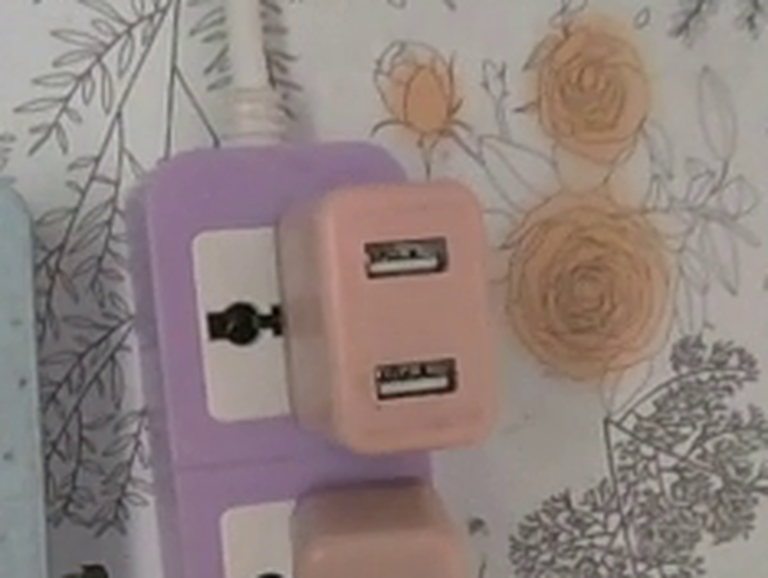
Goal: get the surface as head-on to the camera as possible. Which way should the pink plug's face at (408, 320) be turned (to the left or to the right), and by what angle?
turn it left by 15°
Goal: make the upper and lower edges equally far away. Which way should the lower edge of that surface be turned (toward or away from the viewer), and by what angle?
turn it toward the viewer by 1°
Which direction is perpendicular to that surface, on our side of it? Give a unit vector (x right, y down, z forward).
(0.23, -0.01, -0.97)
